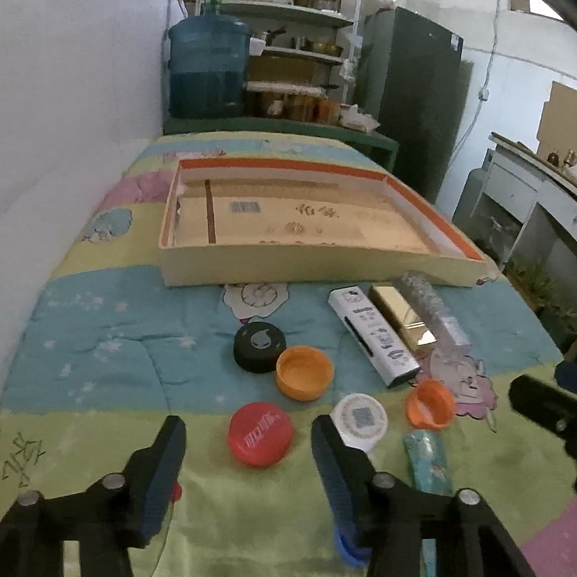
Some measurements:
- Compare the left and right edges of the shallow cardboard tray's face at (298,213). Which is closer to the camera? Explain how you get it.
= Normal (right, down, forward): [0.16, -0.76, -0.63]
Result: left
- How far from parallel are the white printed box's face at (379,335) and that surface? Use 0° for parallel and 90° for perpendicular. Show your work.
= Normal (right, down, forward): [0.15, -0.77, -0.62]
Other normal: [0.16, -0.76, -0.63]
Result: 1°
